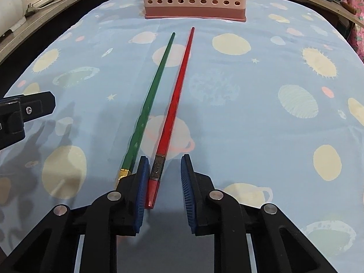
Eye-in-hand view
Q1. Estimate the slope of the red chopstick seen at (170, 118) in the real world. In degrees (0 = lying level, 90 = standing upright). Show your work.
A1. Ends: lower (147, 208); upper (193, 27)
Axis, upper to lower (right, down, forward): x=-0.17, y=0.85, z=-0.50
Up: x=-0.05, y=-0.50, z=-0.86
Result: 0 degrees

